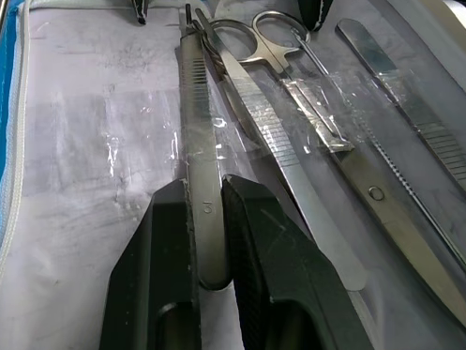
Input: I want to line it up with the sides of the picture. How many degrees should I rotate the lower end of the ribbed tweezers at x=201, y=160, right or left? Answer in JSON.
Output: {"turn": "left", "degrees": 6}
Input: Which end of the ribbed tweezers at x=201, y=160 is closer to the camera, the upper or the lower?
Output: The lower end.
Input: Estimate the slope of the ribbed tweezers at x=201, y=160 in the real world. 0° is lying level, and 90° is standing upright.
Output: 14 degrees.
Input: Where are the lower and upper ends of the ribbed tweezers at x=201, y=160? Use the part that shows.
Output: x=214, y=289 and x=188, y=32
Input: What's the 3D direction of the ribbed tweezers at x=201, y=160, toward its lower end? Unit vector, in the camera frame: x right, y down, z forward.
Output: (0.13, 0.75, -0.65)
